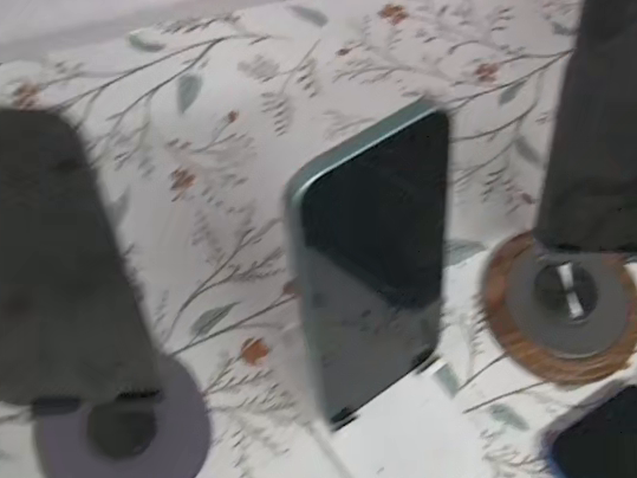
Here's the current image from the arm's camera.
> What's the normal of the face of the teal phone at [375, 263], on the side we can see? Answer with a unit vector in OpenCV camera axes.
[0.56, 0.58, -0.59]
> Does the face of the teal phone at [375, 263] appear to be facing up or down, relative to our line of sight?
down
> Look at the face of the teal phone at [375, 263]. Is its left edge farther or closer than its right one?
closer
